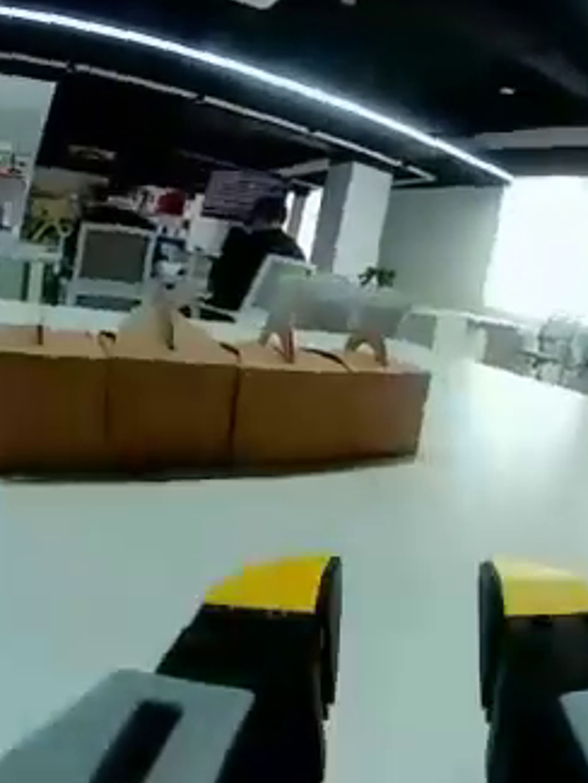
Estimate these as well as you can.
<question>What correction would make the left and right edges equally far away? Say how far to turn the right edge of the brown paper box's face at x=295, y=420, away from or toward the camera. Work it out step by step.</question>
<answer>Normal (right, down, forward): [0.44, 0.30, -0.85]
Result: turn it toward the camera by 28°</answer>
